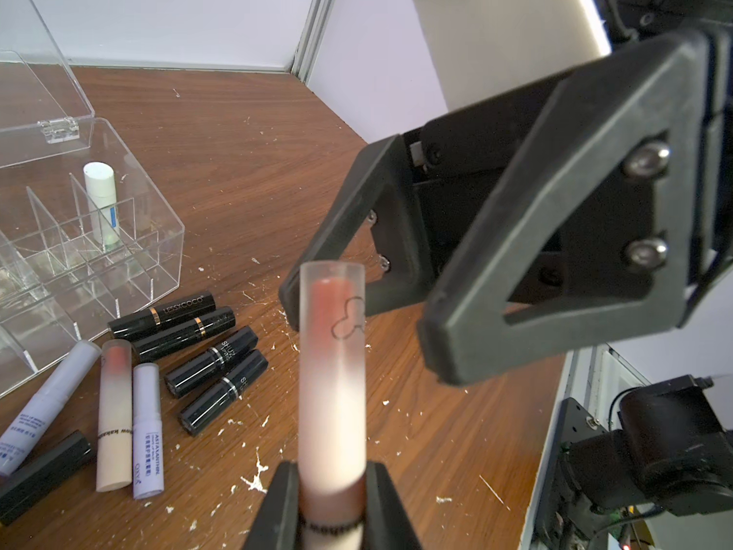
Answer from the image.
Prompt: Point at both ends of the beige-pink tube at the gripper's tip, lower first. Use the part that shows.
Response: 332,549 and 329,261

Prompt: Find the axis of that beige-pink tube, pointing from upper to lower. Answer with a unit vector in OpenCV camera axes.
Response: (0.03, 0.98, -0.20)

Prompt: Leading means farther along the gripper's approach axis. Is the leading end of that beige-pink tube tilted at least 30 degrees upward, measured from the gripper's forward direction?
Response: yes

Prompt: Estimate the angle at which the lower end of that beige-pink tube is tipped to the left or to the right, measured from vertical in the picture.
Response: to the right by 1 degree

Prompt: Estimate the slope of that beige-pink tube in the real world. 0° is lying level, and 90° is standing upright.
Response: 27 degrees

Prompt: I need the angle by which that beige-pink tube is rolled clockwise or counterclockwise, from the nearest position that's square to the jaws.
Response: 0 degrees

